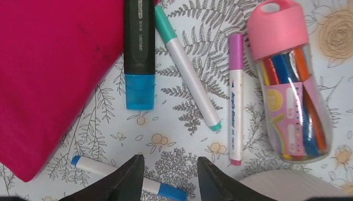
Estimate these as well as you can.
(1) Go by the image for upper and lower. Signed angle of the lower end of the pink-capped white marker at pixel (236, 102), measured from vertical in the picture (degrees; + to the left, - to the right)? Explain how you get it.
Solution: Ends: lower (236, 165); upper (235, 33)
Result: 0
